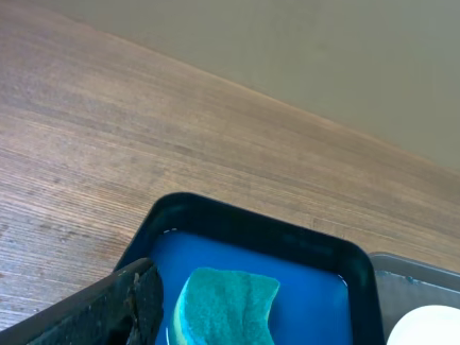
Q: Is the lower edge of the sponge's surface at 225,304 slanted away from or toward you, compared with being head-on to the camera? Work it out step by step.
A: Normal (right, down, forward): [0.26, -0.75, -0.61]
Result: Toward
